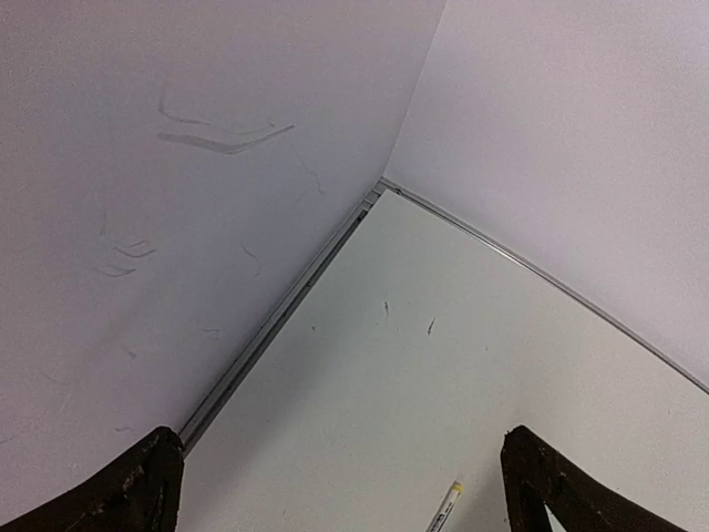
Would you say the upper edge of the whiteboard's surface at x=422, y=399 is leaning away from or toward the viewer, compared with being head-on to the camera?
away
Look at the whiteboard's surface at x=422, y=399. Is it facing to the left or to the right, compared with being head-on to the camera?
right
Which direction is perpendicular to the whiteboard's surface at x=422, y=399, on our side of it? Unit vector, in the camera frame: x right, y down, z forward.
x=0.21, y=-0.56, z=-0.80
